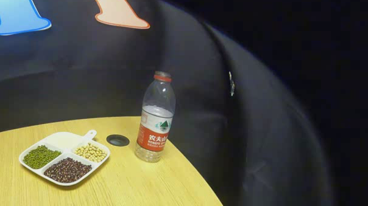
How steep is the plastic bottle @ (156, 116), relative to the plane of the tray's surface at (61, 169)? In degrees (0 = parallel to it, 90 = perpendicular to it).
79 deg

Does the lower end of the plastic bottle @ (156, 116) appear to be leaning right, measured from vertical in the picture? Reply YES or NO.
NO

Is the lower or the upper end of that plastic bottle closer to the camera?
Upper

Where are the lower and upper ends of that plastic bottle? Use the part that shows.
(144, 160) and (163, 71)

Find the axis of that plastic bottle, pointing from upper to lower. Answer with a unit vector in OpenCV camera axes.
(-0.28, 0.96, 0.08)

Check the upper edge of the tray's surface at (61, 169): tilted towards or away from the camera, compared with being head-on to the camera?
Away

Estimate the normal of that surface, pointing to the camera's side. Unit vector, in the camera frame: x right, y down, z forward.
(0.24, -0.93, -0.26)

